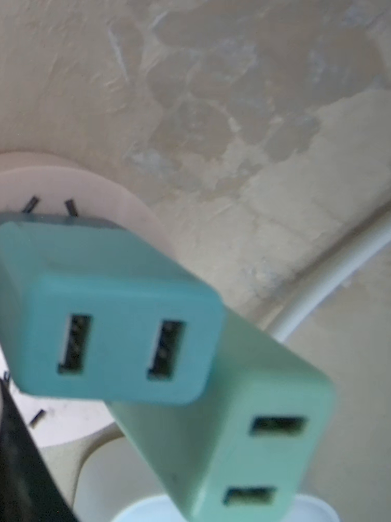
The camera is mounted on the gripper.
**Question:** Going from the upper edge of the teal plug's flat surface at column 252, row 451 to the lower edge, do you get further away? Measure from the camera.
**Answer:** yes

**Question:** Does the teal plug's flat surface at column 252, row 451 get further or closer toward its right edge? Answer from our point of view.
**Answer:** further

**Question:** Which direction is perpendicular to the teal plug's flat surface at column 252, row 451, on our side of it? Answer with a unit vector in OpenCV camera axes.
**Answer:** x=0.55, y=0.33, z=-0.77

